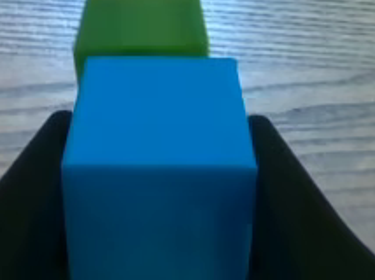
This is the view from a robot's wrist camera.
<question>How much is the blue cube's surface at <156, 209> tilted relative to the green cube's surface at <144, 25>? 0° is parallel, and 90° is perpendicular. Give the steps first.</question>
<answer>Normal (right, down, forward): x=0.03, y=0.52, z=-0.85
Other normal: x=-0.01, y=-0.70, z=-0.71
Result: 76 degrees</answer>
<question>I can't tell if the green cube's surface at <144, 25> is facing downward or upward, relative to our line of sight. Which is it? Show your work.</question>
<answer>Normal (right, down, forward): x=-0.01, y=-0.70, z=-0.71
Result: Upward</answer>
